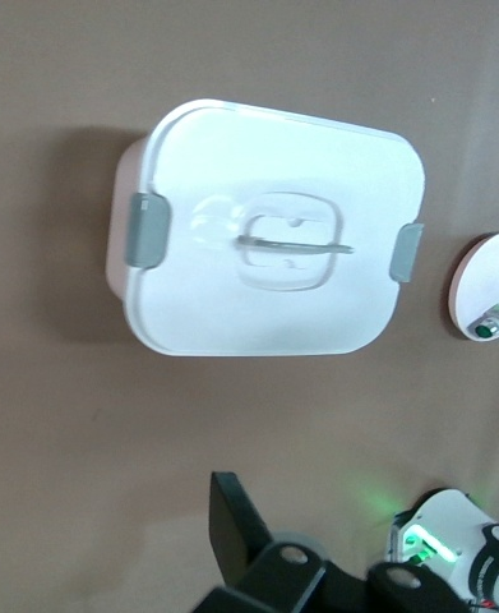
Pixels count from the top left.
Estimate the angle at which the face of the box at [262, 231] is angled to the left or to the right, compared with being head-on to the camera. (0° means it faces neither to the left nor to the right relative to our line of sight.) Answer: 37 deg right
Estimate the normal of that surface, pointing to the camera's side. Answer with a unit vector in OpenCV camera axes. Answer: x=0.57, y=0.26, z=-0.78
